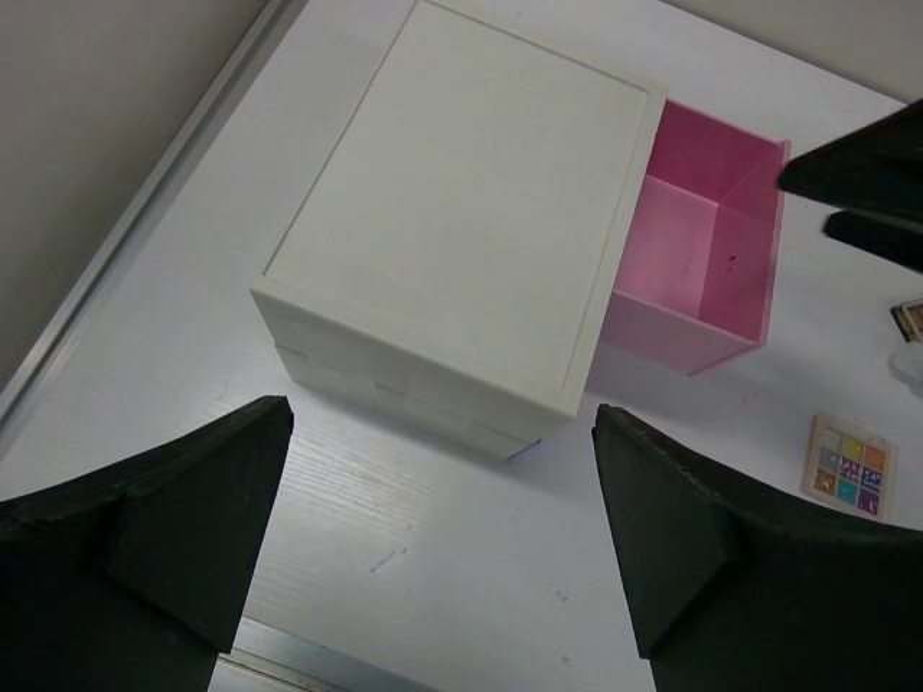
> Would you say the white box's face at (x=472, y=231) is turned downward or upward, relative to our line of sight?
up
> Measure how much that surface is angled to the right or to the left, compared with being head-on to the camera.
right by 11°
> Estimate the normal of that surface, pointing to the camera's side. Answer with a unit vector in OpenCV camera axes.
[0.14, -0.31, -0.94]
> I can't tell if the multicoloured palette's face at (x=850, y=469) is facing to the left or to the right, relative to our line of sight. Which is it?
right
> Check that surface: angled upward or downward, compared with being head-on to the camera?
up
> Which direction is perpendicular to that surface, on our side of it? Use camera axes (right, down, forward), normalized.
[0.14, -0.33, -0.93]
